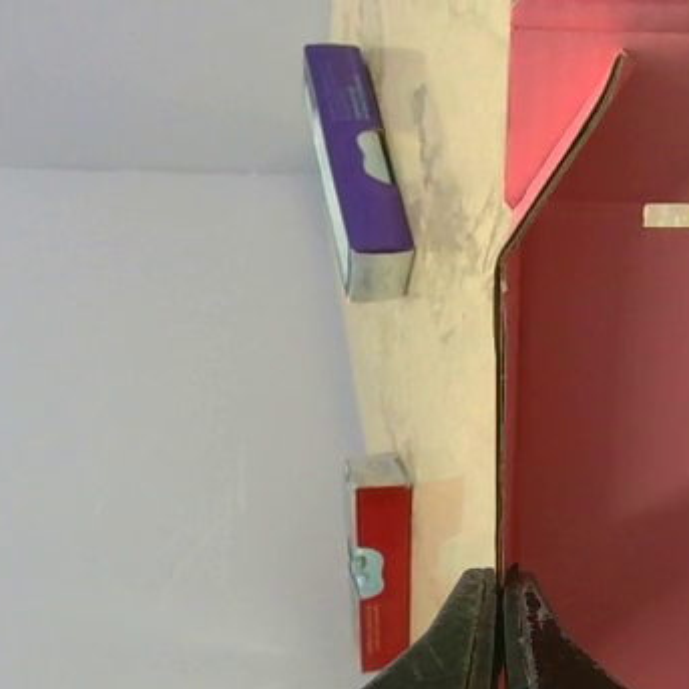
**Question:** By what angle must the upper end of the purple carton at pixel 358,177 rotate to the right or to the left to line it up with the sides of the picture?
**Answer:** Turn it right by 11 degrees

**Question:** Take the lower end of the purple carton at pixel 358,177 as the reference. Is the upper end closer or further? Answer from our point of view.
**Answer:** Further

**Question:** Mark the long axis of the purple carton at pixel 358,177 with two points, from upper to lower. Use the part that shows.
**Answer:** 331,42 and 382,299

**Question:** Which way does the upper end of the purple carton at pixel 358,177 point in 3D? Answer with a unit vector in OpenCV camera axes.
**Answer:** (-0.13, -0.83, 0.53)

